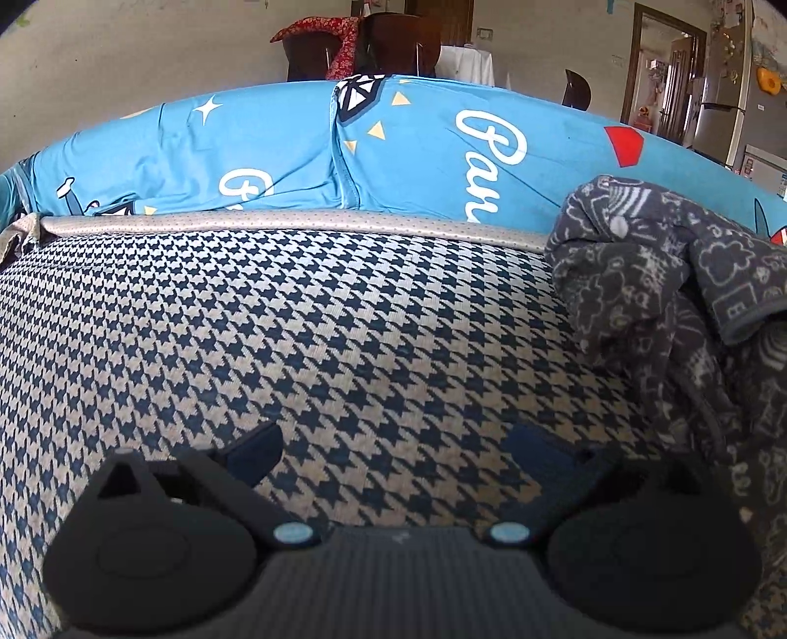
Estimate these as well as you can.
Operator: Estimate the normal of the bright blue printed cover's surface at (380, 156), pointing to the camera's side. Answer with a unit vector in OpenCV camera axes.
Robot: x=-0.10, y=0.33, z=-0.94
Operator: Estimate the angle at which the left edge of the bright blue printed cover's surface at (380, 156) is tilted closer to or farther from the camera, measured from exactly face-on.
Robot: 8 degrees farther from the camera
